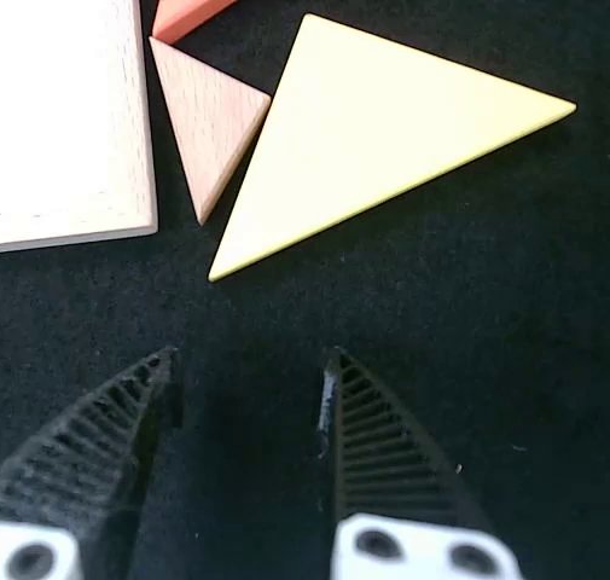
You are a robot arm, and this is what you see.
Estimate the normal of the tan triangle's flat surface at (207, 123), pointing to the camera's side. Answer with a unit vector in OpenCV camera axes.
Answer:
(0.10, -0.07, -0.99)
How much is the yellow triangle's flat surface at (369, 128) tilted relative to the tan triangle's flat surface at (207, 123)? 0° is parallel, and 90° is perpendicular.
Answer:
3°
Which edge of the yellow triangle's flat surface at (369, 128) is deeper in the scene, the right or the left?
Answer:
the right edge
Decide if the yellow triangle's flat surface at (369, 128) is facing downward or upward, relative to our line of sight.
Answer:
up
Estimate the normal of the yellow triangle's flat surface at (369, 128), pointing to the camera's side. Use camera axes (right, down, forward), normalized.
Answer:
(0.10, -0.12, -0.99)
